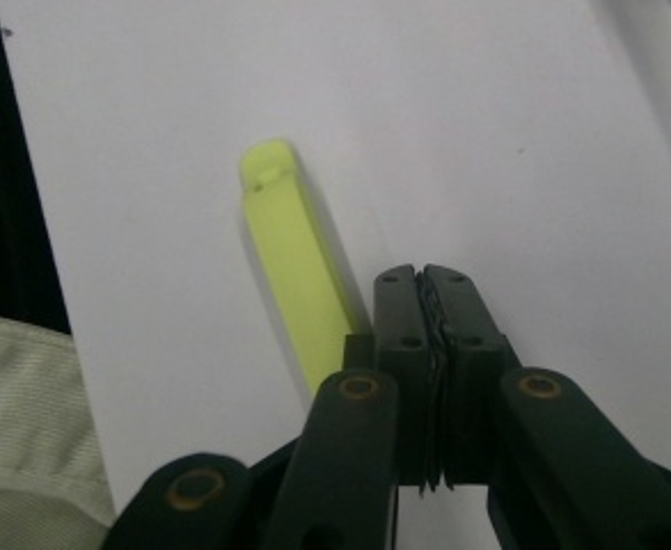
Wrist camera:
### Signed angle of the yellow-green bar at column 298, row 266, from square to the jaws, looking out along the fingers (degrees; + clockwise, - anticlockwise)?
-21

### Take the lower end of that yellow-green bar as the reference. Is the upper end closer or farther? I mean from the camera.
farther

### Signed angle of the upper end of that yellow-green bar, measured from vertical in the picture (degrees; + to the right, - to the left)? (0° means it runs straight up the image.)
-18

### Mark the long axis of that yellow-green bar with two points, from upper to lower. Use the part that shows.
column 258, row 144 and column 338, row 384

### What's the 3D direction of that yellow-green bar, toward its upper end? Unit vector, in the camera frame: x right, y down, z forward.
[-0.32, -0.94, 0.10]

